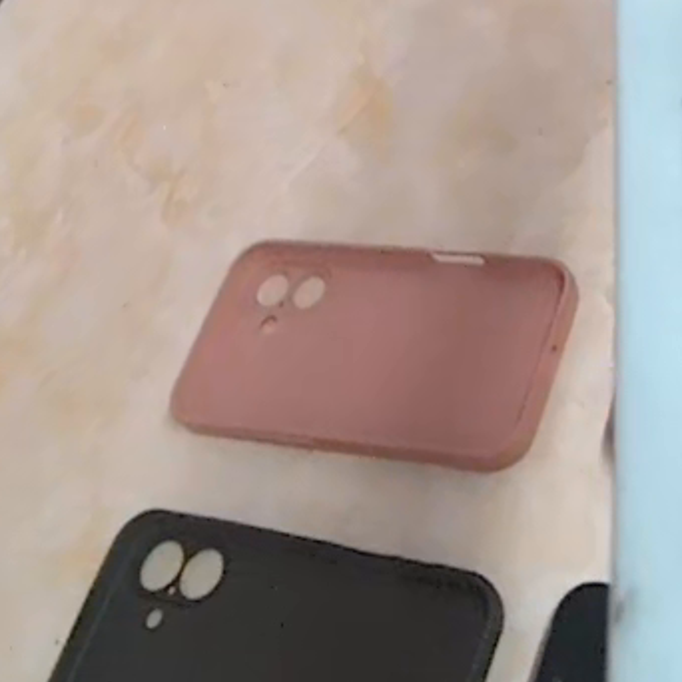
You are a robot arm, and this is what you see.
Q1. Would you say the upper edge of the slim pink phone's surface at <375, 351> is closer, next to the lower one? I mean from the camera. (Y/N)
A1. N

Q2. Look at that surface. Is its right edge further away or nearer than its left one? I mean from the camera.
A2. Nearer.

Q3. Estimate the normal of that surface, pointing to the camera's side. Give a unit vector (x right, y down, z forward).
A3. x=-0.46, y=-0.54, z=-0.71

